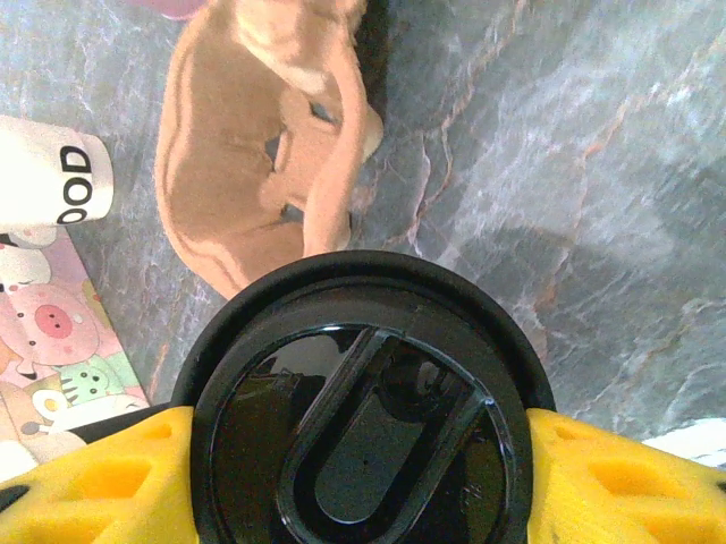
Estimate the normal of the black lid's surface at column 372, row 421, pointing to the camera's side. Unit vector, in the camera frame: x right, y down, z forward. x=-0.08, y=0.07, z=-0.99
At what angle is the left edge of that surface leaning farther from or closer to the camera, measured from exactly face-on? Farther from the camera by 4 degrees.
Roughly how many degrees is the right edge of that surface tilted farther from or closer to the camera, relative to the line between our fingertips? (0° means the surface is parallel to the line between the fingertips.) Closer to the camera by 4 degrees.
